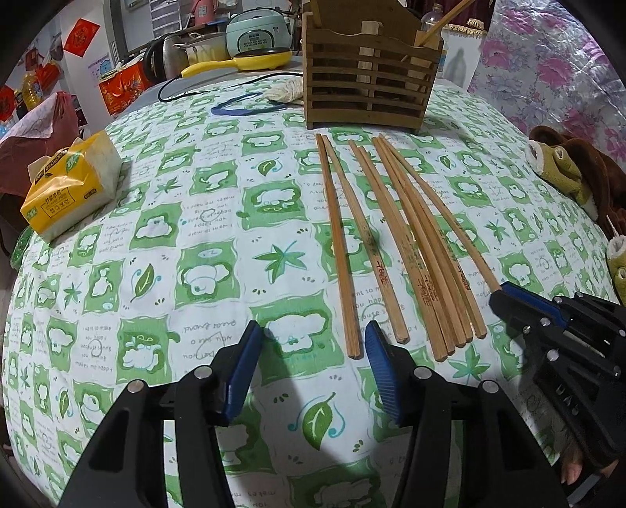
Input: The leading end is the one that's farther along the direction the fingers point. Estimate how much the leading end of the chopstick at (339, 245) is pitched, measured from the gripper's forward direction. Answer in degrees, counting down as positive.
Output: -45
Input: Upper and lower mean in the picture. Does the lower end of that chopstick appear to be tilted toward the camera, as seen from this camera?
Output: yes
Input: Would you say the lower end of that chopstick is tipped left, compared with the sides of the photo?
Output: no
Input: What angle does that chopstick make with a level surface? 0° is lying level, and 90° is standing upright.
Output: 1°
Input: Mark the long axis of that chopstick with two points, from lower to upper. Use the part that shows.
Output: (355, 358) and (318, 133)
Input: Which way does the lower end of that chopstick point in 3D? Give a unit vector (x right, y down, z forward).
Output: [0.07, 0.84, -0.54]
